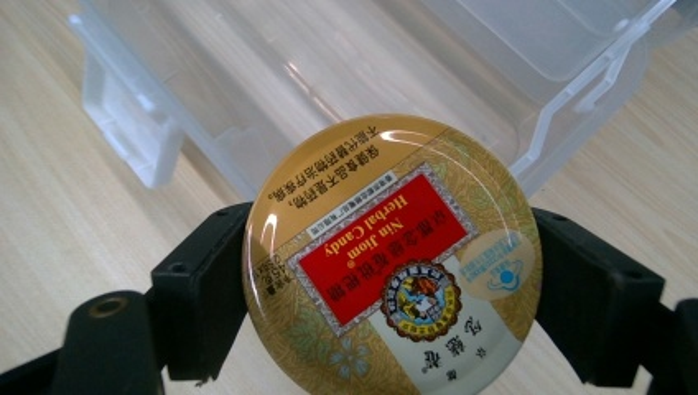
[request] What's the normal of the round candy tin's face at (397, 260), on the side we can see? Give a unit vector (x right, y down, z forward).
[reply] [0.00, -0.14, -0.99]
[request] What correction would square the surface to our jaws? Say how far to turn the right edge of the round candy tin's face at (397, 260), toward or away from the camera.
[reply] 0°
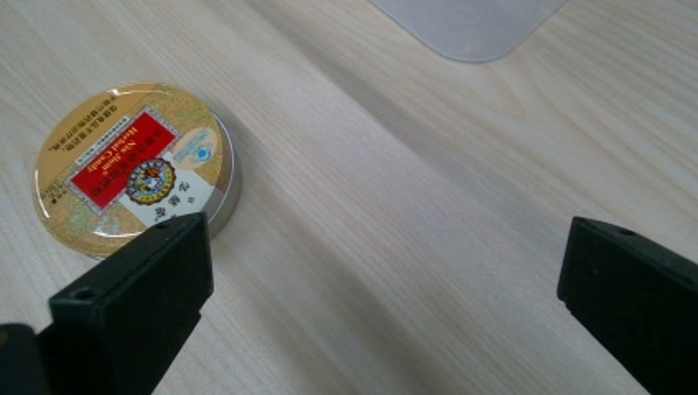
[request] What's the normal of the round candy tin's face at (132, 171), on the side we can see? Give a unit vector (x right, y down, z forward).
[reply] [-0.01, -0.31, -0.95]
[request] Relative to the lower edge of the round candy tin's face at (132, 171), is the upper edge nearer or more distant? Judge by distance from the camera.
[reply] More distant
